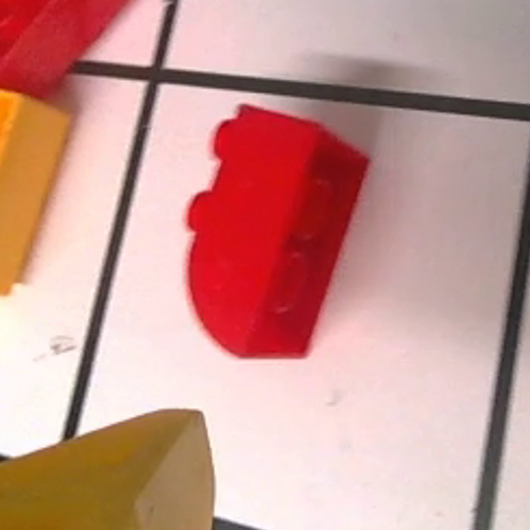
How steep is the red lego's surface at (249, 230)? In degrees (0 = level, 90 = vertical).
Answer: 0 degrees
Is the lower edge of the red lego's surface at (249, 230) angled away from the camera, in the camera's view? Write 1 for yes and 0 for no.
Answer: 0
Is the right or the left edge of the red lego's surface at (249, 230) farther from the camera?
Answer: left
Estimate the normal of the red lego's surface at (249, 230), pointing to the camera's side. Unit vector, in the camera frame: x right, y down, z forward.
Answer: x=-0.41, y=-0.09, z=-0.91
